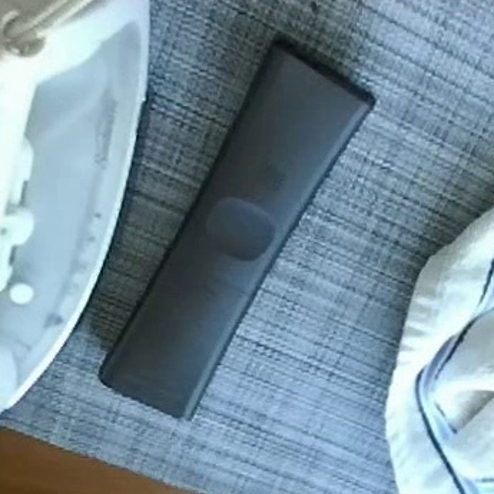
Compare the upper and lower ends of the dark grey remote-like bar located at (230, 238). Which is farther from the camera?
Lower.
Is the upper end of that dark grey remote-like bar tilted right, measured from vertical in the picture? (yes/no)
Yes.
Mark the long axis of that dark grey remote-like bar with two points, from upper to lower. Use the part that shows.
(327, 66) and (137, 402)
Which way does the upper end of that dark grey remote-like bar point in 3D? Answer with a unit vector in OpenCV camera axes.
[0.48, -0.82, -0.31]
